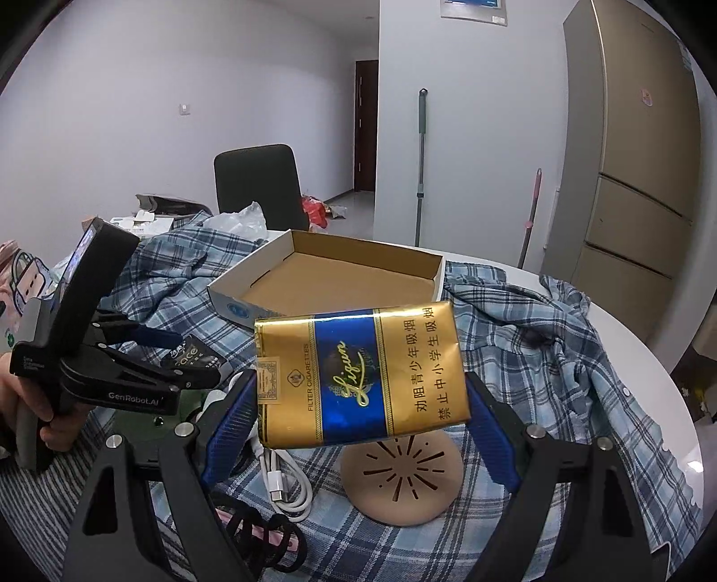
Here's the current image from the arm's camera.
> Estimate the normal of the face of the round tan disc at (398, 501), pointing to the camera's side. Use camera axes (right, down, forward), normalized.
[0.00, -0.85, -0.52]
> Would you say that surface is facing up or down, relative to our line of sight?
up
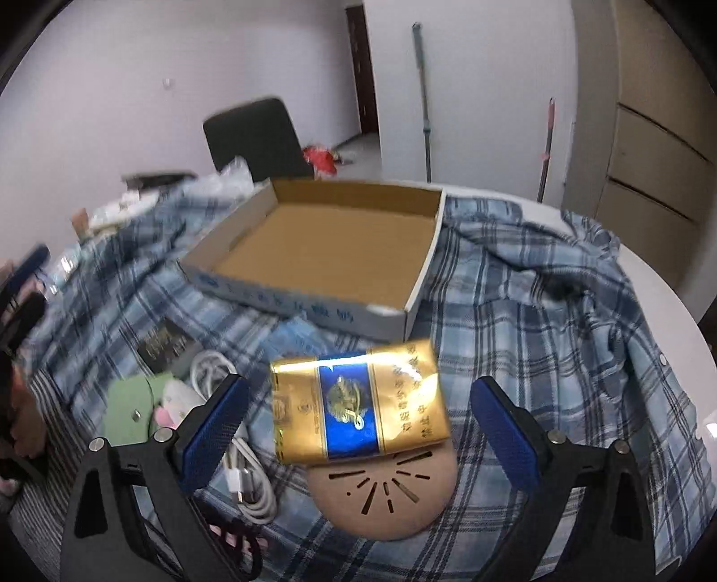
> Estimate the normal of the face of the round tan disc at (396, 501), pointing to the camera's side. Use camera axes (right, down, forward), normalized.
[-0.15, -0.74, -0.66]
